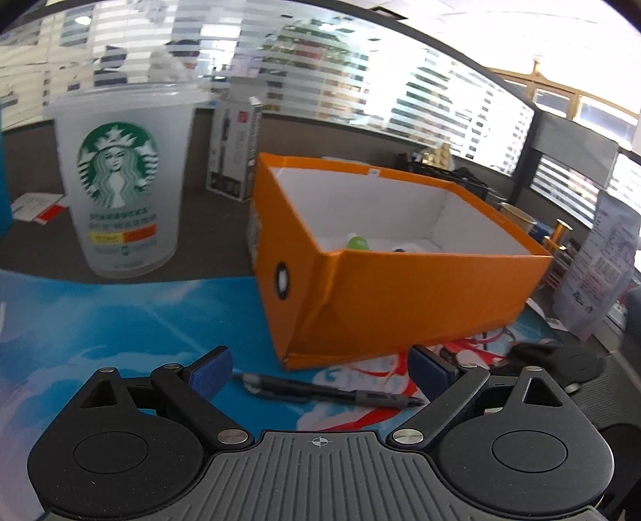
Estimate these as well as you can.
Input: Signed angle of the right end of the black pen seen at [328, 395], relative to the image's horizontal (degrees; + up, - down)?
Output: -7
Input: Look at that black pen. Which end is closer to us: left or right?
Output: Left
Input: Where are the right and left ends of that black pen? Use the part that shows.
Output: [425, 401] and [232, 379]
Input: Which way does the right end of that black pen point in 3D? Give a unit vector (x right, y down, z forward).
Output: [0.98, 0.19, 0.11]
